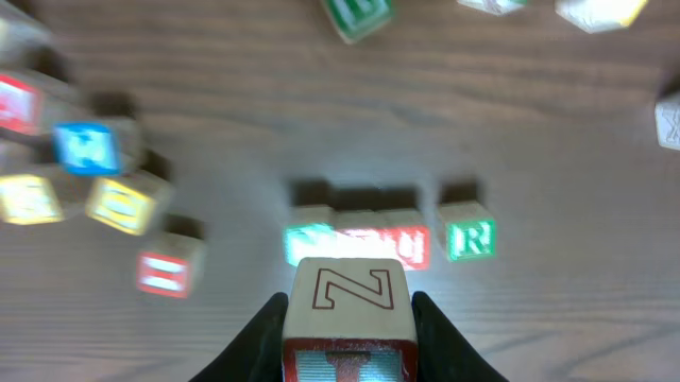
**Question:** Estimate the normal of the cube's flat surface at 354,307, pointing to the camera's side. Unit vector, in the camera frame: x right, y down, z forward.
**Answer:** (-0.01, -0.91, -0.41)

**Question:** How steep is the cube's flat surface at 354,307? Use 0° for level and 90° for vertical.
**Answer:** 84 degrees

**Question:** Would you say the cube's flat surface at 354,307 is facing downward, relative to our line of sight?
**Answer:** no

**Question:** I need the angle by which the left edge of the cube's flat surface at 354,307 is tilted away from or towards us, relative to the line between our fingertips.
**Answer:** away from us by 1 degree

